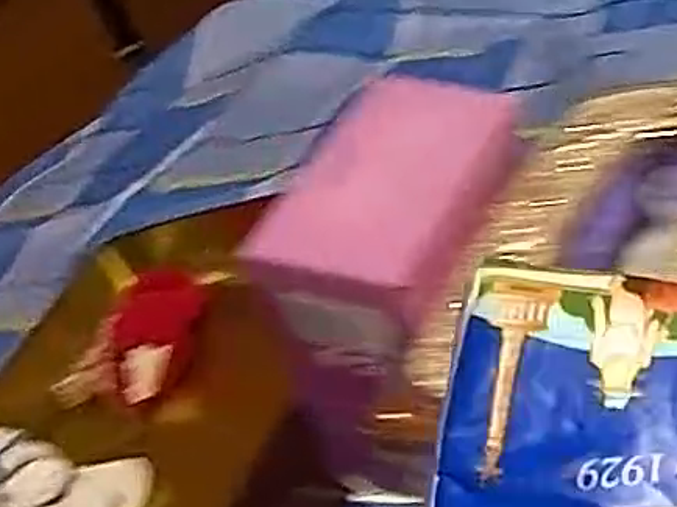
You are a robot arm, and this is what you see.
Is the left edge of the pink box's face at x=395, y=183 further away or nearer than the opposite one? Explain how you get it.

Normal (right, down, forward): [-0.20, -0.72, -0.66]
Result: further away

